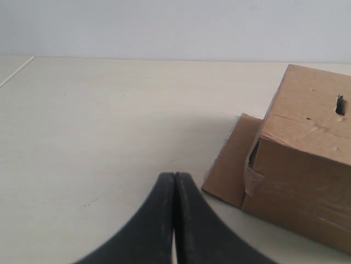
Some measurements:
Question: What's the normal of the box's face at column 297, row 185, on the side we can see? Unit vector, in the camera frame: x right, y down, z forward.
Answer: [-0.45, 0.58, -0.68]

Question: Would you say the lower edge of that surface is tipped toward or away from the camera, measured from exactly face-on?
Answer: away

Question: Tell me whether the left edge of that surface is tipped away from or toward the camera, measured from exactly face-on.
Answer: away

